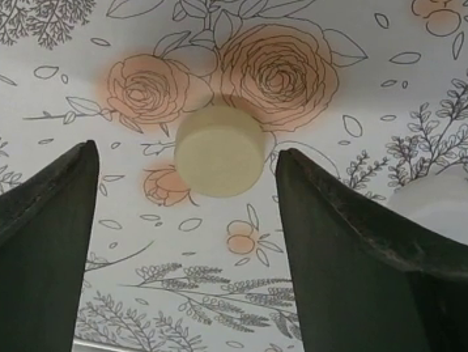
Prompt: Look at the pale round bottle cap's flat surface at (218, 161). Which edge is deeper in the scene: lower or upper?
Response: lower

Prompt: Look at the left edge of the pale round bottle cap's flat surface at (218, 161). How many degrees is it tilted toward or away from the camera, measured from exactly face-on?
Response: away by 3°

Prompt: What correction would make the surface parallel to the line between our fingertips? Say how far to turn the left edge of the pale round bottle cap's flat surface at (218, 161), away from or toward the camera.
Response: turn it toward the camera by 4°

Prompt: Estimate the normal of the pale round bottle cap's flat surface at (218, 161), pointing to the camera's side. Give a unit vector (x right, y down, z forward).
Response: (-0.01, 0.61, -0.79)

